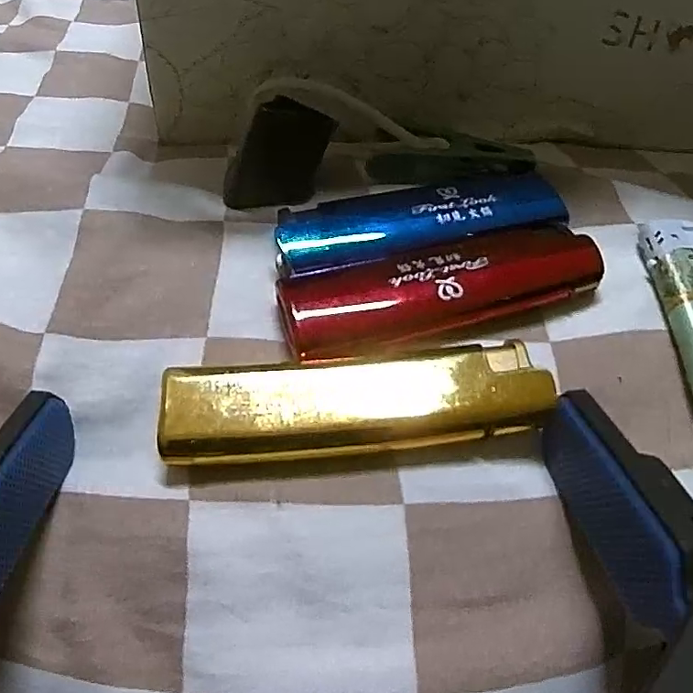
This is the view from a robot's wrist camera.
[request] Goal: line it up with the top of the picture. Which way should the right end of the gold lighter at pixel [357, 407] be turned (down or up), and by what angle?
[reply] Turn it down by 5°.
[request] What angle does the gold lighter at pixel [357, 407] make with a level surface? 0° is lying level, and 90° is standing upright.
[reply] 0°.
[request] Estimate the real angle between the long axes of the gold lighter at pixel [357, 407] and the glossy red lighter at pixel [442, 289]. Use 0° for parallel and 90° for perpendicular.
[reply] 10°.
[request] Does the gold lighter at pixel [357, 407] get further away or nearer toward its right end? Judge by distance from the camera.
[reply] Further away.
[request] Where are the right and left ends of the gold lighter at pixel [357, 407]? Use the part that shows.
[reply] [556, 380] and [157, 419]
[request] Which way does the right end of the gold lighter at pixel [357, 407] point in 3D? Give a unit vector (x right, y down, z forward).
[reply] x=0.99, y=-0.08, z=0.13
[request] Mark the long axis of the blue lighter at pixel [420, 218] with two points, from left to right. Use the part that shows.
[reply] [275, 246] and [563, 190]
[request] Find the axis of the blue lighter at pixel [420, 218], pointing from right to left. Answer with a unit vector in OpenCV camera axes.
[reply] x=-0.95, y=0.23, z=-0.21
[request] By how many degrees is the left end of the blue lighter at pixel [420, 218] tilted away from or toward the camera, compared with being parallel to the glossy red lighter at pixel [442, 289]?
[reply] 0°.
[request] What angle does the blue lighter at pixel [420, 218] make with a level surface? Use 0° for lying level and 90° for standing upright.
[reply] 0°.
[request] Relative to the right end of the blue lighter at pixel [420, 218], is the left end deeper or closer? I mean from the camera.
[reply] Closer.
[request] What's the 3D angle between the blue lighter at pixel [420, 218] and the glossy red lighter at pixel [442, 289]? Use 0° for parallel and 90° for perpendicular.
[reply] 0°.
